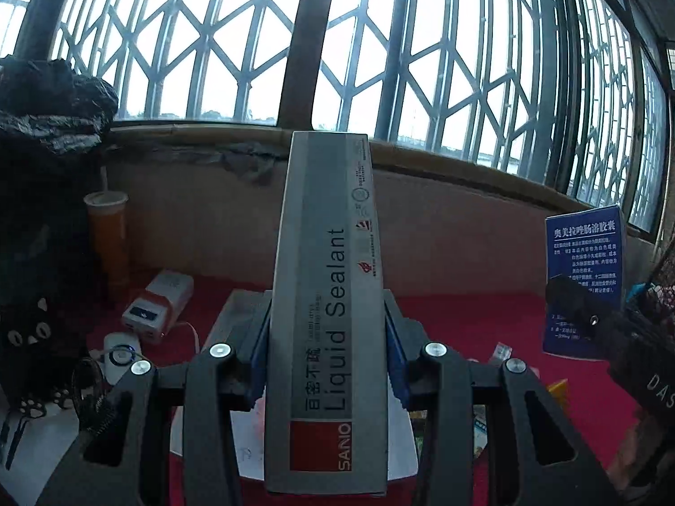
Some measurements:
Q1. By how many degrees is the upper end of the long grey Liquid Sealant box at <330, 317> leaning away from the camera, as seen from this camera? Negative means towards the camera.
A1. 27

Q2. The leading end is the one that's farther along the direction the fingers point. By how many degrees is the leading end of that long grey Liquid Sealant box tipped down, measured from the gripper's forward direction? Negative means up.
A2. -39

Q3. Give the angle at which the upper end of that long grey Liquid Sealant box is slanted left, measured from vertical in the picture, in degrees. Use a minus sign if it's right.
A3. -1

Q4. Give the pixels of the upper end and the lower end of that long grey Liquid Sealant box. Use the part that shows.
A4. <331, 131> and <328, 497>

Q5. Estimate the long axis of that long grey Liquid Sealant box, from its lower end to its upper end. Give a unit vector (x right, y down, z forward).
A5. [-0.01, -0.87, 0.50]

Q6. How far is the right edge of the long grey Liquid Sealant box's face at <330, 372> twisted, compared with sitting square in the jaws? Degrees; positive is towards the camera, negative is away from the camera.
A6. 1

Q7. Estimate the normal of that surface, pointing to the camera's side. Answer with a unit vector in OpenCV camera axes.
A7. [0.03, -0.53, -0.85]

